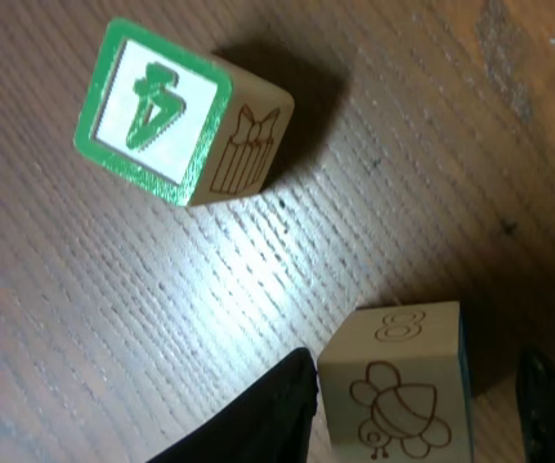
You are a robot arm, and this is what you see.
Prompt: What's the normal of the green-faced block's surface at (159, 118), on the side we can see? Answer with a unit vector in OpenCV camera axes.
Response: (-0.40, 0.17, -0.90)

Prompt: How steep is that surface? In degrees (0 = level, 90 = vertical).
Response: 1°

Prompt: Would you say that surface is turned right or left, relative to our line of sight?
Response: left

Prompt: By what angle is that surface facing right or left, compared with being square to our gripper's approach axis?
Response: left by 6°

